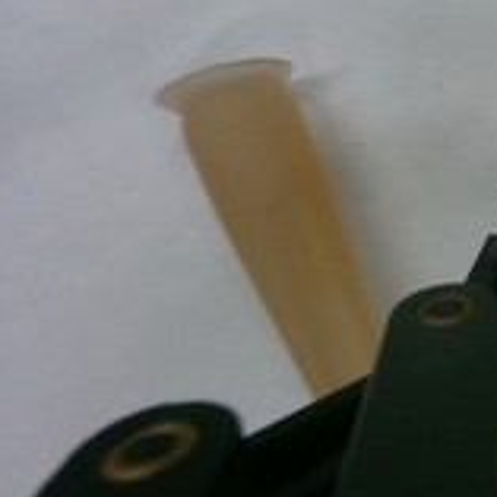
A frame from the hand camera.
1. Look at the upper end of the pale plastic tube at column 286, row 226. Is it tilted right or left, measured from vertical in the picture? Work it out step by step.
Ends: upper column 220, row 66; lower column 350, row 381
Result: Left.
